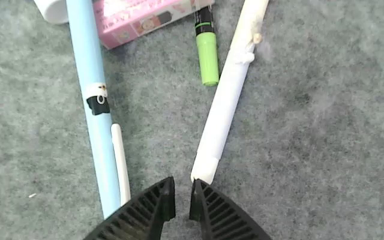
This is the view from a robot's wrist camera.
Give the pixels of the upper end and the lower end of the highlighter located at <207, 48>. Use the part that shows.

<202, 7> and <211, 86>

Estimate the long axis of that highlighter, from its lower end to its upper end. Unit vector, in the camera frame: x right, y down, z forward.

[-0.12, -0.99, 0.09]

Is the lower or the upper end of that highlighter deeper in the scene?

the upper end

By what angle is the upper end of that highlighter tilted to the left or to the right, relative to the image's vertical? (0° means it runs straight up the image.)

7° to the left

